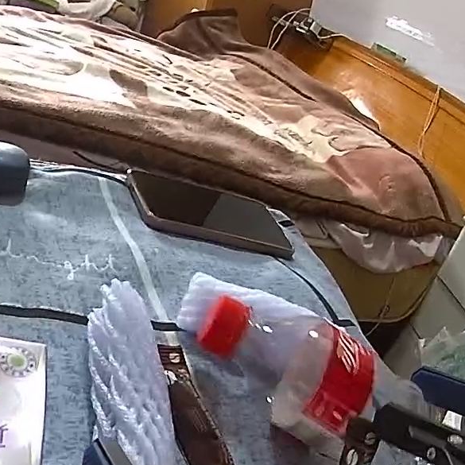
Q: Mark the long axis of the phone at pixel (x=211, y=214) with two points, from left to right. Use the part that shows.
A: (x=124, y=189) and (x=296, y=243)
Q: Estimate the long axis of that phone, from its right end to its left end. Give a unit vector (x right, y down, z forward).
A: x=-0.83, y=-0.23, z=-0.51
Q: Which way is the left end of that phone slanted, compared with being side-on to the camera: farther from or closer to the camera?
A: closer to the camera
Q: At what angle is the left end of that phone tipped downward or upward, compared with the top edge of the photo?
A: upward by 17°
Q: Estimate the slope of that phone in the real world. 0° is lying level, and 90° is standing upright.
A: 1°
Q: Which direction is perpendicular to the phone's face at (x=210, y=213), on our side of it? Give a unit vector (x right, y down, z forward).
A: x=0.48, y=-0.76, z=-0.43
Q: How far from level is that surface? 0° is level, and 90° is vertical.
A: 4°
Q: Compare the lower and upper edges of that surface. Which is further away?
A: the upper edge
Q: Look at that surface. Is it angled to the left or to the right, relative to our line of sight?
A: to the right
